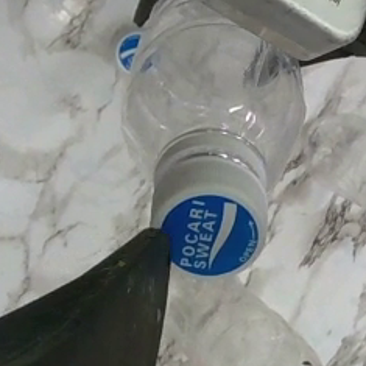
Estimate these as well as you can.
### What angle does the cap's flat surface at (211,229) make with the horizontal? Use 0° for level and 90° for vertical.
25 deg.

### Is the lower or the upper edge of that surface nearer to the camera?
The upper edge.

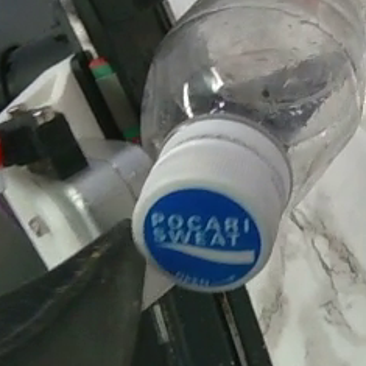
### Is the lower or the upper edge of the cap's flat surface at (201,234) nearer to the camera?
The upper edge.

